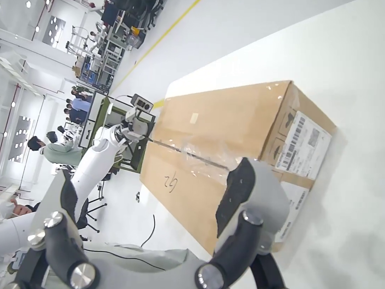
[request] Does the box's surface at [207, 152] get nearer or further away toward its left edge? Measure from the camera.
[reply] further away
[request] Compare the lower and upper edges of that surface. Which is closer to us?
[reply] lower
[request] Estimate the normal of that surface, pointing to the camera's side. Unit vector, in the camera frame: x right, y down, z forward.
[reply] (-0.74, -0.25, -0.62)
